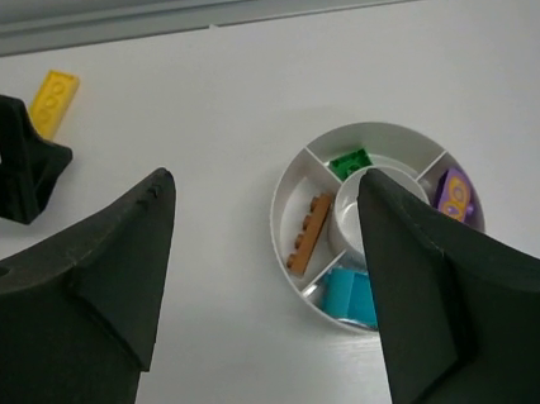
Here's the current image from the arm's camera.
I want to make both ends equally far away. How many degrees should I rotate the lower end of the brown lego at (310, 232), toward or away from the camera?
turn it away from the camera by 12°
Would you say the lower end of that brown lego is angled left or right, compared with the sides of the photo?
left
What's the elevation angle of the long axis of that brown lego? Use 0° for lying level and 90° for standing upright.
1°
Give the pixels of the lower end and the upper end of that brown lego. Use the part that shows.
(293, 273) and (326, 192)
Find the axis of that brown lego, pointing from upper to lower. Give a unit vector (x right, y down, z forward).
x=-0.40, y=0.89, z=-0.22
